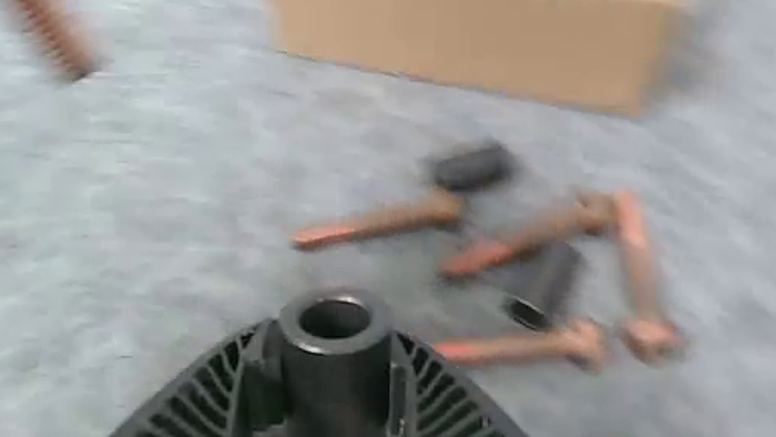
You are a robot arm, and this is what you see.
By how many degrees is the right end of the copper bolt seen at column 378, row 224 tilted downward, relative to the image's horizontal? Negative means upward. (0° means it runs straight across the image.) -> -12
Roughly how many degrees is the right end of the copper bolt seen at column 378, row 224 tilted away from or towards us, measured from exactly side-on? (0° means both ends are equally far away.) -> towards by 3 deg
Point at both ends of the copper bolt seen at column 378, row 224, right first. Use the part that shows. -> column 465, row 205 and column 292, row 242
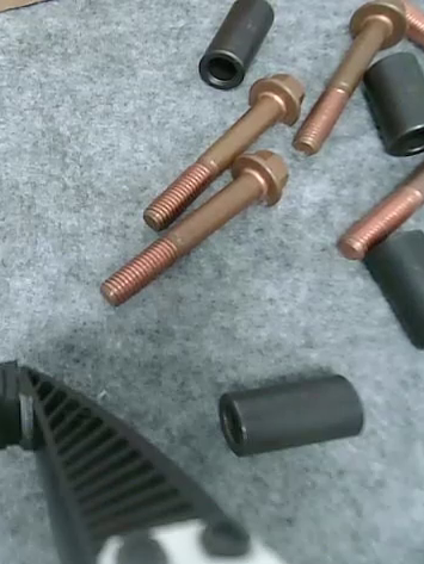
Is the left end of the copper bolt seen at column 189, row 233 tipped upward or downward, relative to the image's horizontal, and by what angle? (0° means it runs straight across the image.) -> down by 38 deg
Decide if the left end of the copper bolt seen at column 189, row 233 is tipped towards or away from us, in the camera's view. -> towards
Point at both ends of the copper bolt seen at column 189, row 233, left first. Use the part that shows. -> column 106, row 299 and column 283, row 159
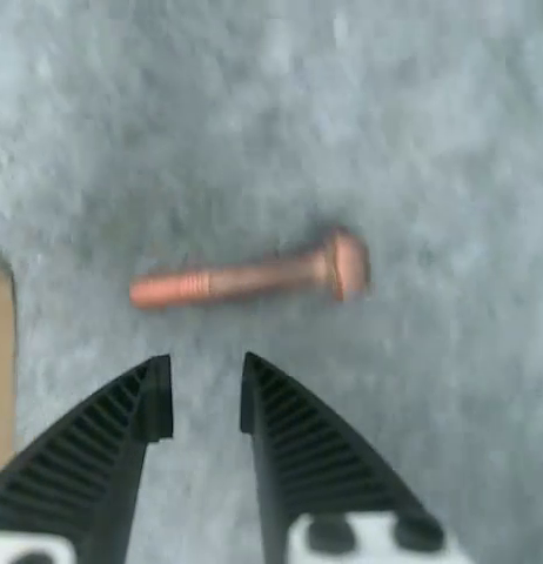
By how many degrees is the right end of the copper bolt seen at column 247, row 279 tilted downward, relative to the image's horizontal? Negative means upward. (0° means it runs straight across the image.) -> -9
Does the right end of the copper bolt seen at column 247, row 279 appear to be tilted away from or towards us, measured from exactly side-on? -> towards
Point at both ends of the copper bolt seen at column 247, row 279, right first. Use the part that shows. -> column 368, row 261 and column 130, row 297
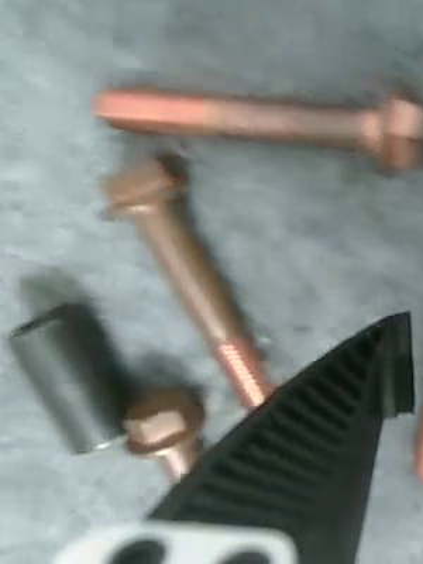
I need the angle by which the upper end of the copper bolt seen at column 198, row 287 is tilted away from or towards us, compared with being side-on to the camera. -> towards by 15 deg
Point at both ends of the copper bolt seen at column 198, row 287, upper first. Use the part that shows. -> column 129, row 167 and column 264, row 401
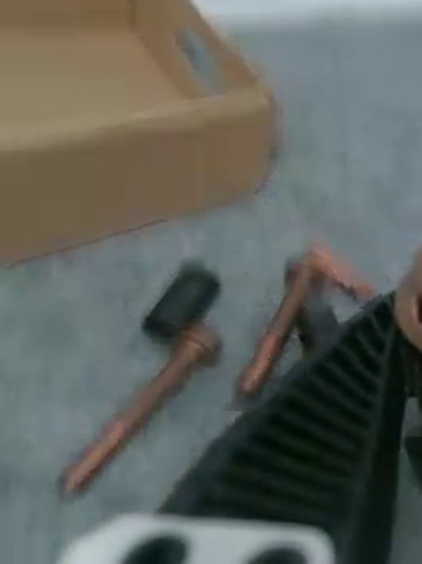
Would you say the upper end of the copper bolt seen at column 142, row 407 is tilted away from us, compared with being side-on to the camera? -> yep
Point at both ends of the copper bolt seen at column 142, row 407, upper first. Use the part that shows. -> column 212, row 330 and column 64, row 493
